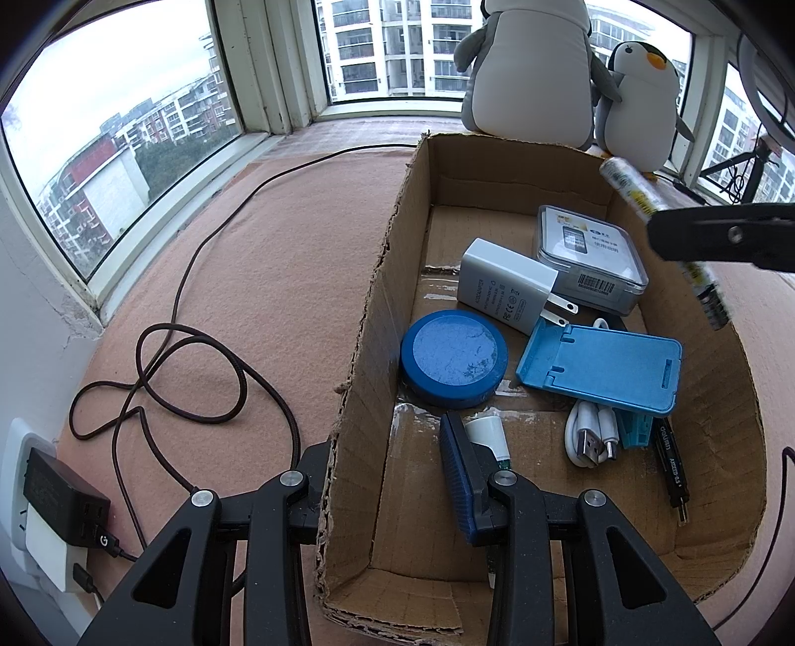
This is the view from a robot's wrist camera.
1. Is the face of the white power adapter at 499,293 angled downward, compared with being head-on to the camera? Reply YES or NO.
YES
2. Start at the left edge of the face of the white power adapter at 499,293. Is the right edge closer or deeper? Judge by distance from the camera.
Closer
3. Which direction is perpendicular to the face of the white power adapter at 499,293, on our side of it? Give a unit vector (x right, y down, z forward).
[-0.58, 0.61, -0.54]
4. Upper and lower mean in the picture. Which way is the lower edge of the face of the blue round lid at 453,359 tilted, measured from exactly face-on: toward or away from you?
Toward me
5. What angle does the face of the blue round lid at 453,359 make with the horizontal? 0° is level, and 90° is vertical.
2°
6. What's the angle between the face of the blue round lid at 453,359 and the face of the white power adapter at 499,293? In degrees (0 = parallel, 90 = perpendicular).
86°
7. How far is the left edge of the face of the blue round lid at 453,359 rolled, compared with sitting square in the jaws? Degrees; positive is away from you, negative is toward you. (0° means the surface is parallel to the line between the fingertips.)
3
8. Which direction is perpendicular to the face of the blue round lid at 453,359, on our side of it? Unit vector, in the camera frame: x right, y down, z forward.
[-0.04, -0.61, -0.79]
